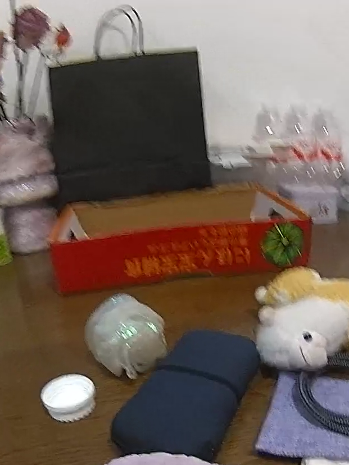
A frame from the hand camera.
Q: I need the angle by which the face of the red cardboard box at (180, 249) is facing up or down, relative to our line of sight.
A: Down by 20°.
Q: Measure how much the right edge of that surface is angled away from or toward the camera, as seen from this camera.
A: Away by 8°.
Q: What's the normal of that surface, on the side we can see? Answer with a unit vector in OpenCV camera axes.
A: (0.12, 0.30, -0.95)
